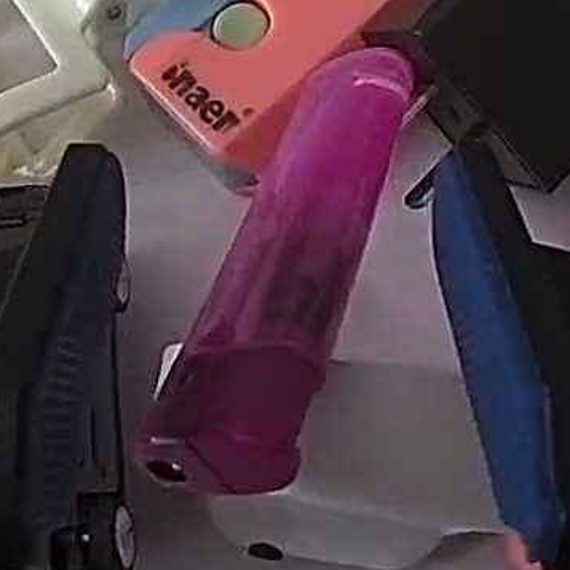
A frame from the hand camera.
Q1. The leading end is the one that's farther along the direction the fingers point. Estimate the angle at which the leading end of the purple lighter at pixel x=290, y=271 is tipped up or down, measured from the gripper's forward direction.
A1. 15° up

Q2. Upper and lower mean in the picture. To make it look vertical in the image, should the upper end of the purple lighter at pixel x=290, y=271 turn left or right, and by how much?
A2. Turn it 20° left

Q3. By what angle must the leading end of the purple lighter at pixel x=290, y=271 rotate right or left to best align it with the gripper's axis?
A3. Turn it 17° left

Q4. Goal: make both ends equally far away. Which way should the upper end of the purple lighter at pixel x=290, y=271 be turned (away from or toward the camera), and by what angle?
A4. Turn it 41° toward the camera

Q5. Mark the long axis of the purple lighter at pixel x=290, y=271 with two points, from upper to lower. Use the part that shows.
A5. x=370, y=41 and x=204, y=496

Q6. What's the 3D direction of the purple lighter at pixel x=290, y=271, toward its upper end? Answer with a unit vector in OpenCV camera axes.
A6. [0.27, -0.75, 0.61]

